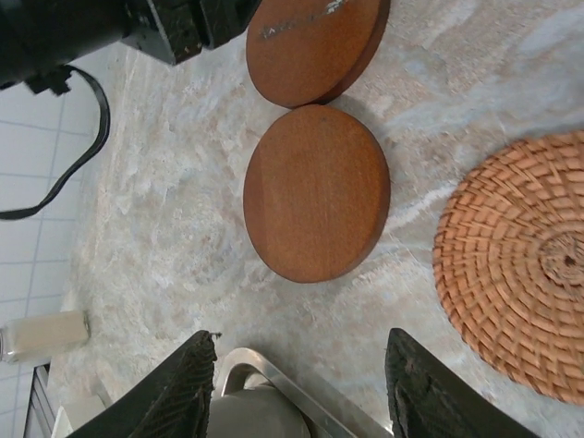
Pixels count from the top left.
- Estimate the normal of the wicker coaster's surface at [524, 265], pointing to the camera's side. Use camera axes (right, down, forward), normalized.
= x=-0.64, y=-0.03, z=-0.76
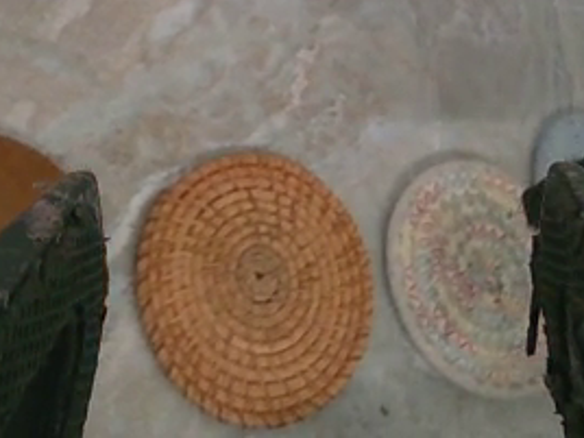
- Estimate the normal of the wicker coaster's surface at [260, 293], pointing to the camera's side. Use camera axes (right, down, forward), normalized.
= x=0.45, y=-0.24, z=-0.86
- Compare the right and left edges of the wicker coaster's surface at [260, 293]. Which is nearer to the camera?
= The left edge.
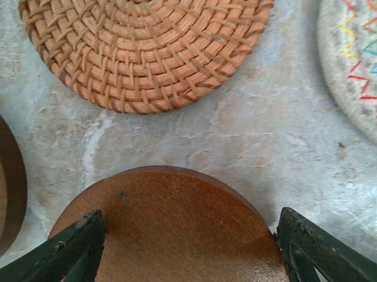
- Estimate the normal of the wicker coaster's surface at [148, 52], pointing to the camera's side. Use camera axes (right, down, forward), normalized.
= x=-0.10, y=0.07, z=-0.99
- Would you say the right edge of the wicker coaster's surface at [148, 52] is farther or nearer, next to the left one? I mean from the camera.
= Nearer.
